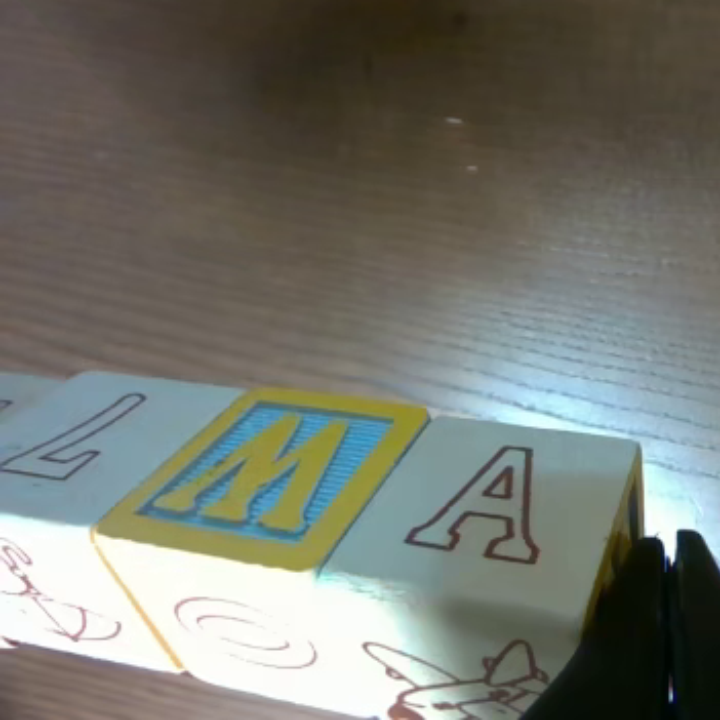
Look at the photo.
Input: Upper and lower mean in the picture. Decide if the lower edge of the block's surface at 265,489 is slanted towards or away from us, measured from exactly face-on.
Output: Towards
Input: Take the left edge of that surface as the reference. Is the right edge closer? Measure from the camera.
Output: Yes
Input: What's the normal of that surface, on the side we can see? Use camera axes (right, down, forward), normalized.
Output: x=-0.28, y=-0.80, z=-0.52
